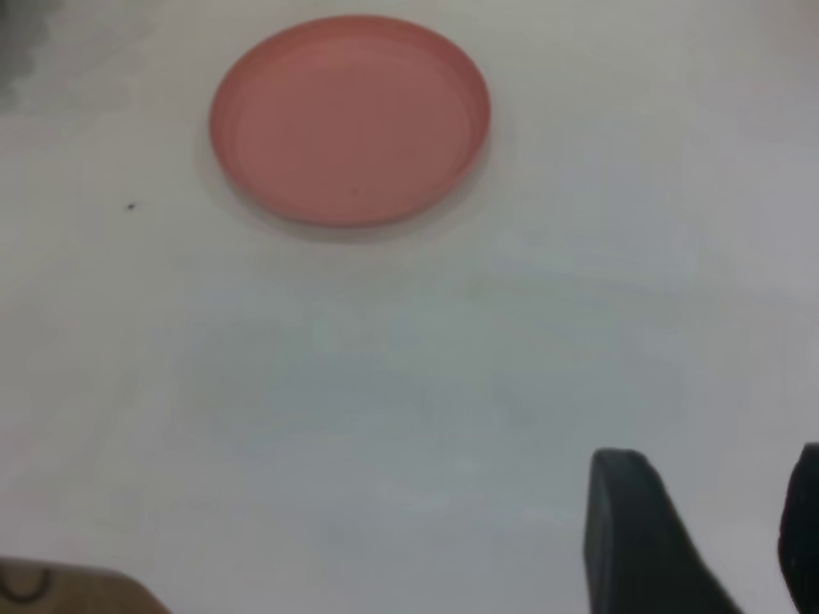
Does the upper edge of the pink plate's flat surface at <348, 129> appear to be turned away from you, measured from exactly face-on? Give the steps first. Normal (right, down, forward): (-0.03, -0.50, -0.87)
Result: yes
